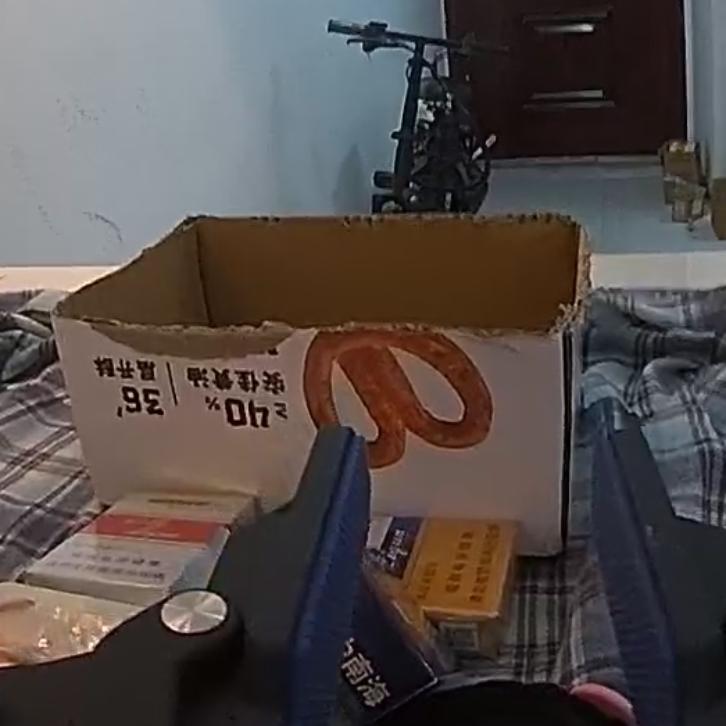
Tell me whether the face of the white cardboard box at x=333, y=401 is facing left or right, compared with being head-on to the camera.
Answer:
left
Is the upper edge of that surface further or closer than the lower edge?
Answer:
closer
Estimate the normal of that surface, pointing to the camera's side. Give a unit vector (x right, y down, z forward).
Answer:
[-0.32, 0.40, -0.86]
